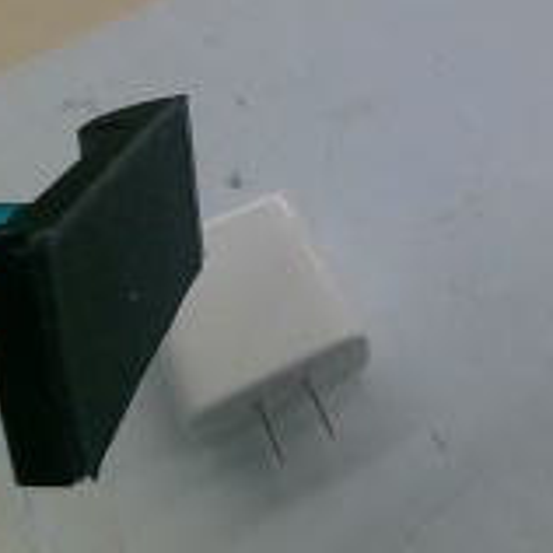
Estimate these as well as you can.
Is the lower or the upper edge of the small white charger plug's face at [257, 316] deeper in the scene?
upper
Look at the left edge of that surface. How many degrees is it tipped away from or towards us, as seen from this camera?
away by 7 degrees
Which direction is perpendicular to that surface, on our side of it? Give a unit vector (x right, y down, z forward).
x=-0.09, y=-0.48, z=-0.87
